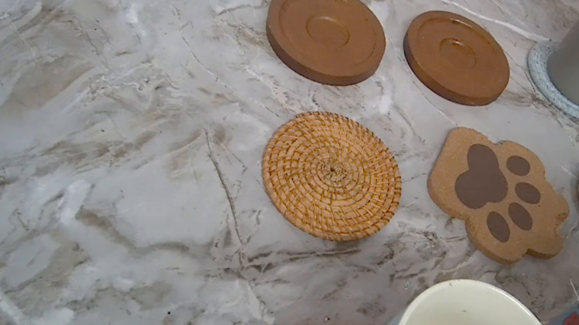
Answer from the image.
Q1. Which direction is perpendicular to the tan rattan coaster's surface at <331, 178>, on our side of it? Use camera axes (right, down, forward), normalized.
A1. (0.17, -0.56, -0.81)

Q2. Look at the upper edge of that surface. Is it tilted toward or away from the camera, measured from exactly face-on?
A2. Away from the camera

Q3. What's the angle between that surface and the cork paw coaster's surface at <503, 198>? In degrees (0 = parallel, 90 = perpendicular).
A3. 0°

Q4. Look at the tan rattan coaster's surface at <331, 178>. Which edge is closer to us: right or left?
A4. The left edge

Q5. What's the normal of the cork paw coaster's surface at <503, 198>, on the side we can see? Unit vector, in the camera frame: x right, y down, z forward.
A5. (0.17, -0.56, -0.81)

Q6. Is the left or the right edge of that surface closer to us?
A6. The left edge

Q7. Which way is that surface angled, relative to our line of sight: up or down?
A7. Up

